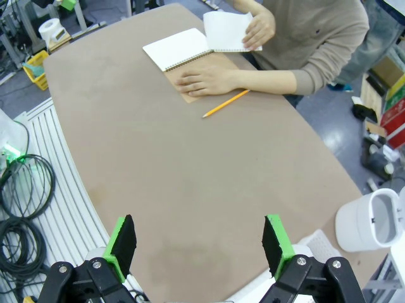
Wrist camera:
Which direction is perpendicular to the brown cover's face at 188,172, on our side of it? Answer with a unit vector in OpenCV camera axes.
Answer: (0.07, -0.41, -0.91)
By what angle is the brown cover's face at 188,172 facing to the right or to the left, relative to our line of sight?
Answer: 1 degree right
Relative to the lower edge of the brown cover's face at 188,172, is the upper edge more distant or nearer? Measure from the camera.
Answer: more distant
